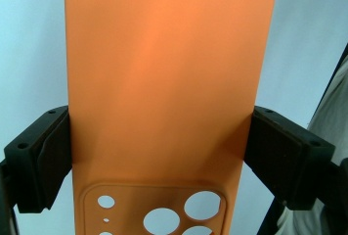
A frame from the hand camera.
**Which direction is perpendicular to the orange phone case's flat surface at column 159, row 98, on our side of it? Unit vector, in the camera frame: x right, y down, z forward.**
x=0.18, y=0.28, z=-0.94

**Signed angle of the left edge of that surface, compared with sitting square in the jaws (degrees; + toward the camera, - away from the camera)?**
3

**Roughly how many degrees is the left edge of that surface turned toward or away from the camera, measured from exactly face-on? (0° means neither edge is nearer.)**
7° toward the camera

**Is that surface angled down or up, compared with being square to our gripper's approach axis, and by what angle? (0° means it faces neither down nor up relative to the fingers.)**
1° up

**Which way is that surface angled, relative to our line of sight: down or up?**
Down

